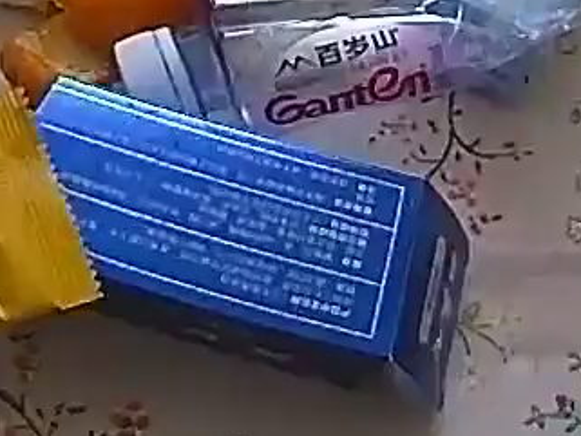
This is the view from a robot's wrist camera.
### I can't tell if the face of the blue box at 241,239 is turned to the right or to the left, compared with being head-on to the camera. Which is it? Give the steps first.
Normal (right, down, forward): (0.19, -0.46, -0.87)
Result: To the right.

